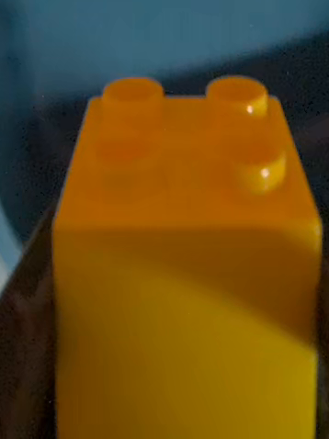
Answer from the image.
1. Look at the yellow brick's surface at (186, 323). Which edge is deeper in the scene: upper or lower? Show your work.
Normal (right, down, forward): [0.00, 0.56, -0.83]
Result: Lower
